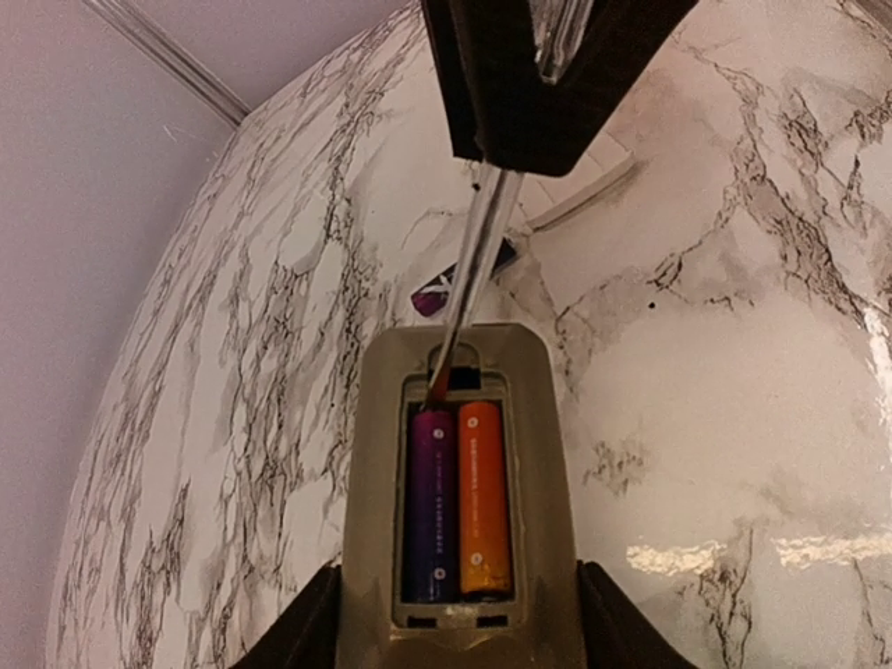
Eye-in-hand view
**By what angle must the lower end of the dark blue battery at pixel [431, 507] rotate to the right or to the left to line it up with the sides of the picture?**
Turn it right by 1°

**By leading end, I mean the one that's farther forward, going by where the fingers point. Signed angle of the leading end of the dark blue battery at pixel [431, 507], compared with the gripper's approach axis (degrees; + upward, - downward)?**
29

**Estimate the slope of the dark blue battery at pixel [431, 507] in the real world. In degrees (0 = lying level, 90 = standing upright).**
4°

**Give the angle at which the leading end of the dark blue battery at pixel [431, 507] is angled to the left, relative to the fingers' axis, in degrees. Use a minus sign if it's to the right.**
0

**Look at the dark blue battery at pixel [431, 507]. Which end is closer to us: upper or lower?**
Lower

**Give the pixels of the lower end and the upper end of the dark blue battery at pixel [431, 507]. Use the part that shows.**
[430, 603] and [433, 411]

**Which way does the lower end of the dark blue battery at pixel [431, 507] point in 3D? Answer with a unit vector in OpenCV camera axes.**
(-0.01, 0.78, -0.62)

